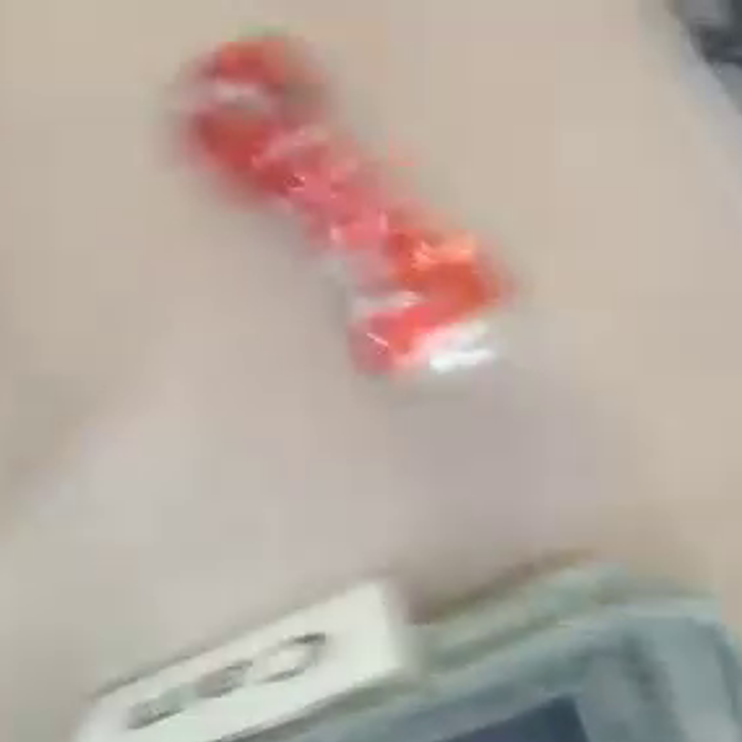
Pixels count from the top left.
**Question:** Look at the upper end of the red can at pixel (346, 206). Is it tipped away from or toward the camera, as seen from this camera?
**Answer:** away

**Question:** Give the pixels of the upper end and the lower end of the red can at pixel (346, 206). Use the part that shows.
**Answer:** (203, 57) and (476, 367)

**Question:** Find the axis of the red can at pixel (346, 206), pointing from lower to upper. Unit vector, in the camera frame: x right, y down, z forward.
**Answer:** [-0.58, -0.77, 0.26]

